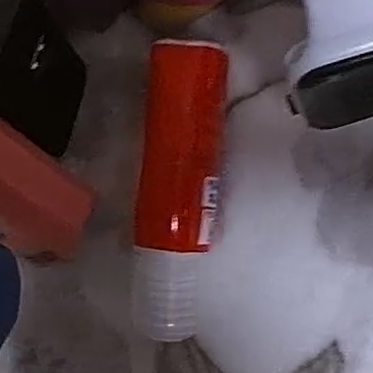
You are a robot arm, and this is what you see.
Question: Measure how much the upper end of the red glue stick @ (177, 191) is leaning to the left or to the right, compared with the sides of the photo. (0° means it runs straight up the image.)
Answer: 5° right

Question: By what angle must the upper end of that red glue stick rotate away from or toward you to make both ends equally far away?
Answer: Turn it 5° away from me

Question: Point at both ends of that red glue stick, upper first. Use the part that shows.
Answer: (192, 40) and (166, 341)

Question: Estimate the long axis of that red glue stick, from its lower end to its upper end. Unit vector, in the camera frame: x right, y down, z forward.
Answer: (0.09, -0.99, -0.08)

